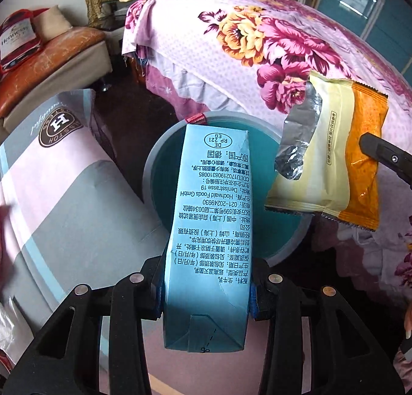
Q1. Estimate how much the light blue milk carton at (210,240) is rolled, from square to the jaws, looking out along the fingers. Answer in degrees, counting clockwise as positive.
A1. 6

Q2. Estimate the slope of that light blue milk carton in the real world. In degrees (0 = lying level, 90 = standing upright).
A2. 5°

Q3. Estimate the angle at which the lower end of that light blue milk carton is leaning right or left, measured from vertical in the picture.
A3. 5° left

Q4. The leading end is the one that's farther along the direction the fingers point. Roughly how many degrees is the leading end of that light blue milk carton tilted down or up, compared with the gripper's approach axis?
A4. 59° up

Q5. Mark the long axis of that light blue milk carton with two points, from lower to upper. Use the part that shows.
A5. (199,352) and (219,125)

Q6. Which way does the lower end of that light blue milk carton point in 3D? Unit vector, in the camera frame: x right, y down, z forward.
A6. (-0.09, 0.96, -0.27)

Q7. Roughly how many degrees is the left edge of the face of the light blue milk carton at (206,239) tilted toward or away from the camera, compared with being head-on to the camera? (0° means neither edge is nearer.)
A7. 2° toward

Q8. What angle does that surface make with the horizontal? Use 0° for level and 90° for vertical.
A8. 5°

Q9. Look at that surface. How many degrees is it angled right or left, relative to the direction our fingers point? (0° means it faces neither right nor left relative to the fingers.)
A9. 1° right

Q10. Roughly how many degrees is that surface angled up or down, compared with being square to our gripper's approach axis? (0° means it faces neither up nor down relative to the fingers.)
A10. 31° up

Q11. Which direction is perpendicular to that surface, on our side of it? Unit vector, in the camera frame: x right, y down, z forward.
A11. (0.04, -0.27, -0.96)

